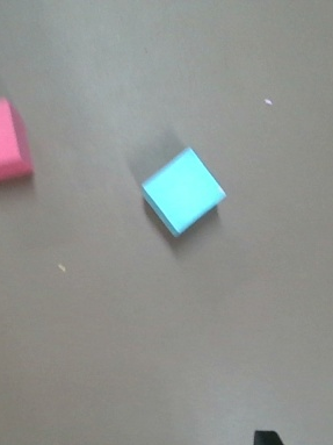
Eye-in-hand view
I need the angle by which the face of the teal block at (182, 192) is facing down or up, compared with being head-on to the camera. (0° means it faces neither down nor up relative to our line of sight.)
9 degrees up
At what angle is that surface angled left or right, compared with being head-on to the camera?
5 degrees right
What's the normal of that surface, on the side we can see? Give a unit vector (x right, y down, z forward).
(0.04, -0.09, -0.99)
